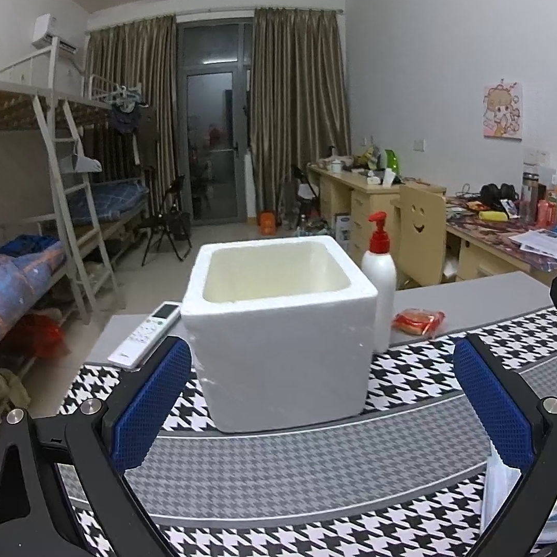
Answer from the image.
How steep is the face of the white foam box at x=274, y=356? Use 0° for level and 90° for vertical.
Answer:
89°
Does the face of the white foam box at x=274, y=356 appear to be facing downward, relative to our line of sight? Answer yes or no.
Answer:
Yes
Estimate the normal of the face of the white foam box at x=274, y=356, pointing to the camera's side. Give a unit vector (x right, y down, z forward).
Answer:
[0.11, 0.42, -0.90]
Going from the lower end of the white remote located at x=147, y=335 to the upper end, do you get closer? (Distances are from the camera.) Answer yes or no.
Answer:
No
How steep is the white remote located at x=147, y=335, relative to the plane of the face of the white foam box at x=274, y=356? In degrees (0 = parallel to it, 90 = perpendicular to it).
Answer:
72°
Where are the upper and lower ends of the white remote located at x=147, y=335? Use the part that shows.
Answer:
x=179, y=300 and x=116, y=369
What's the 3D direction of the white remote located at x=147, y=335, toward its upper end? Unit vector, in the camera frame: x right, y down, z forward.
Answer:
[0.20, -0.42, 0.89]
